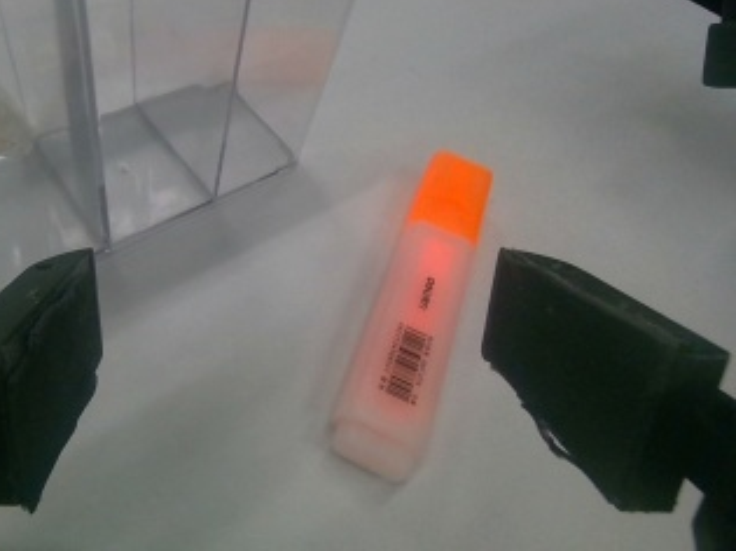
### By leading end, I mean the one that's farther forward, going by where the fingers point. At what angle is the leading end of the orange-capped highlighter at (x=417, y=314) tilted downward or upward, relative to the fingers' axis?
37 degrees up

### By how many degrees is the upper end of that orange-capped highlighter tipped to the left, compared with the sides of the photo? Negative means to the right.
-16

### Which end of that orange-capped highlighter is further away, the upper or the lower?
Upper

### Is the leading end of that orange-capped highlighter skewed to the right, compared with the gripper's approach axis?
Yes

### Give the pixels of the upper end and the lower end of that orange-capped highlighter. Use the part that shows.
(x=463, y=155) and (x=370, y=472)

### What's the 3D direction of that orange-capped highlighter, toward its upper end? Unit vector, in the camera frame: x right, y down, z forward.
[0.27, -0.75, 0.60]

